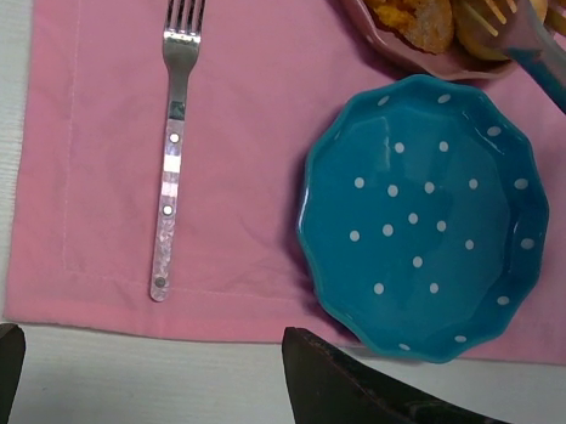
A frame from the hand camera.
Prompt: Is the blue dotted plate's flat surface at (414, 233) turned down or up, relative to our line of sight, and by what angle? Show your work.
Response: Normal (right, down, forward): [0.41, -0.11, -0.90]
Result: Up by 4 degrees.

